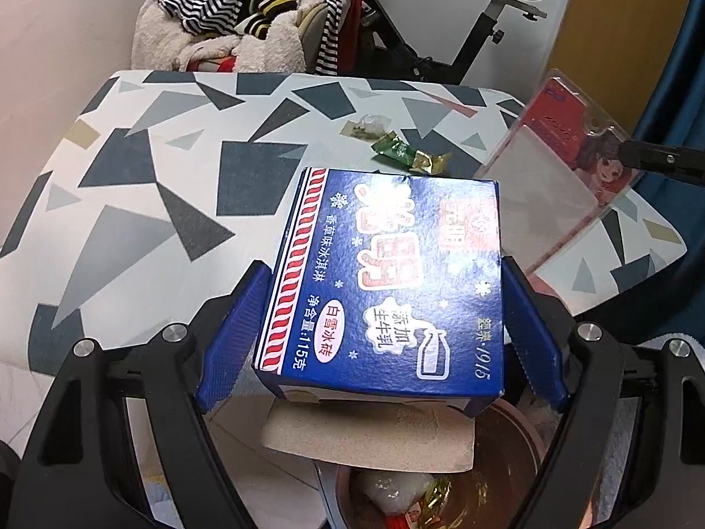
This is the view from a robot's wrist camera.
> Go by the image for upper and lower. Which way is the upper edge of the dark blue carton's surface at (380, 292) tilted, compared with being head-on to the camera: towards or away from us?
away
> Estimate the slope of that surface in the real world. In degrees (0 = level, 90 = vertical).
18°
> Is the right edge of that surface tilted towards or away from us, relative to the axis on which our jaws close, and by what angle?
towards by 4°
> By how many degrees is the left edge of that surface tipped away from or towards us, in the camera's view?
away by 3°
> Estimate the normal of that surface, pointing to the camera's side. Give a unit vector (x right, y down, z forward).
[-0.12, -0.48, -0.87]
